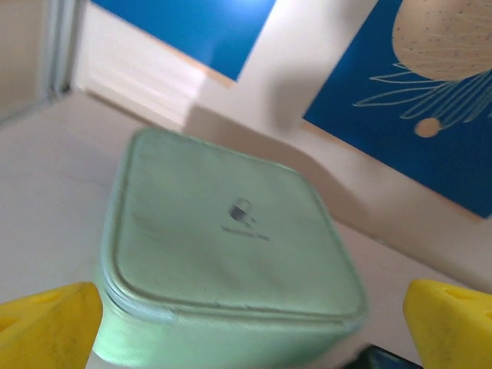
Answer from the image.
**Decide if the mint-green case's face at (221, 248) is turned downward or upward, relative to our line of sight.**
Up.

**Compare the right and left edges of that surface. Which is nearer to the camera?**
Left.

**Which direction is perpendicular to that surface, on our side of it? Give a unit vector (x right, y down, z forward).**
x=0.46, y=-0.71, z=-0.54

